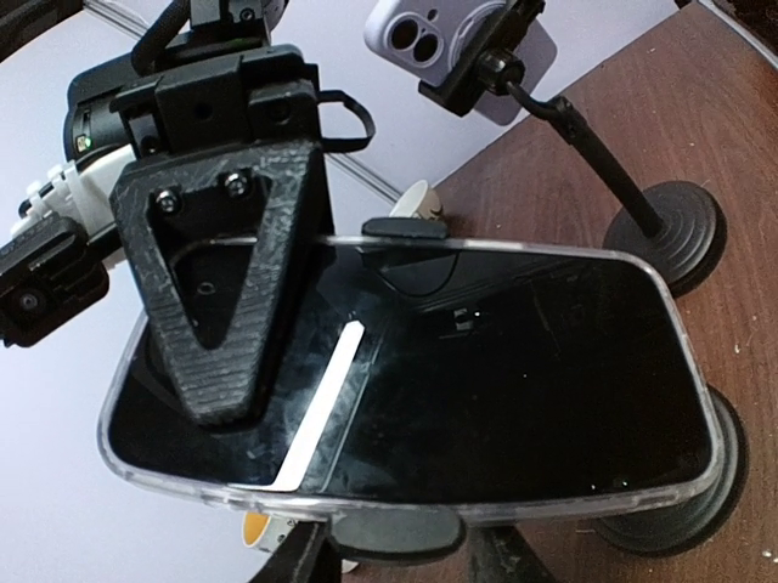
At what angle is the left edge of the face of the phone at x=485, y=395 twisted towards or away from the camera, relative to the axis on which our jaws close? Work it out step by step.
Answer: Normal (right, down, forward): x=0.00, y=-0.64, z=-0.77
Line between the fingertips: x=1.00, y=0.00, z=-0.03
Result: towards by 2°
